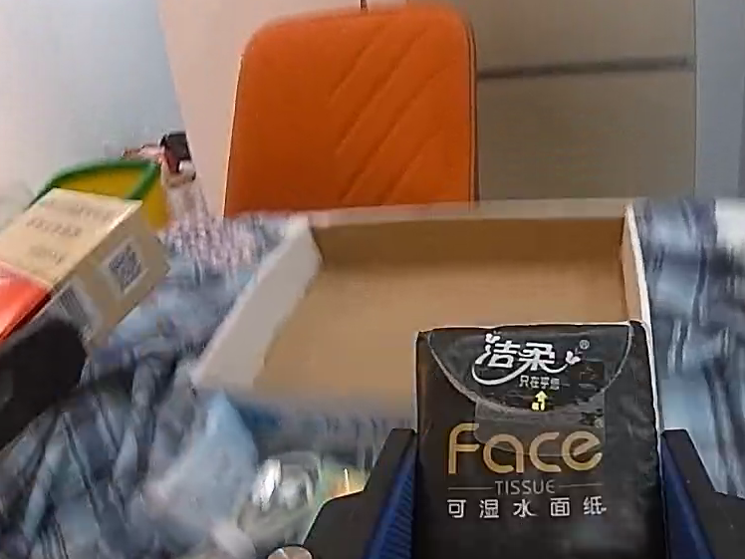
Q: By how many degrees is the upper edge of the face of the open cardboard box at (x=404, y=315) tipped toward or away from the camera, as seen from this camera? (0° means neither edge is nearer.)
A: 54 deg away from the camera.
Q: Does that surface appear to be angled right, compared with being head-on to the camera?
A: No.
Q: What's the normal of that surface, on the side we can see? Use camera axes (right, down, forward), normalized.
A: x=-0.21, y=-0.83, z=-0.52
